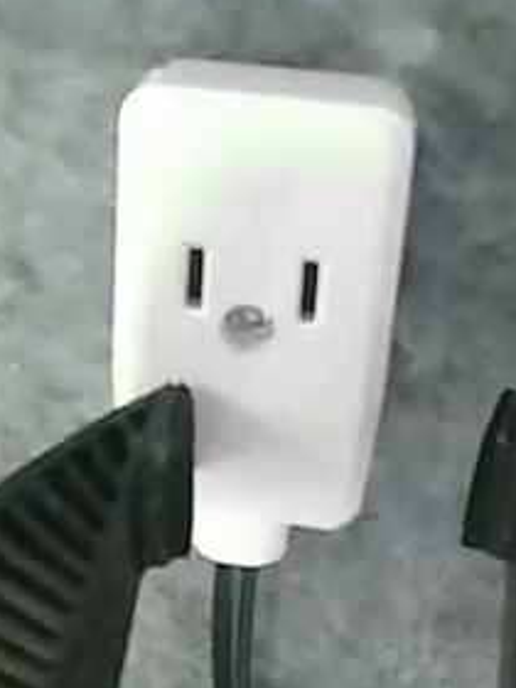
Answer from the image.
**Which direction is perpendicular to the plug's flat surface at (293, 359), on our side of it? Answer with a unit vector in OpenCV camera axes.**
x=-0.22, y=0.33, z=-0.92

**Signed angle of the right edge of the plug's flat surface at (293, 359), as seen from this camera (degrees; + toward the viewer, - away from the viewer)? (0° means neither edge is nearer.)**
12

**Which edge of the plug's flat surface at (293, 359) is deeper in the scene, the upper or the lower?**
the lower edge

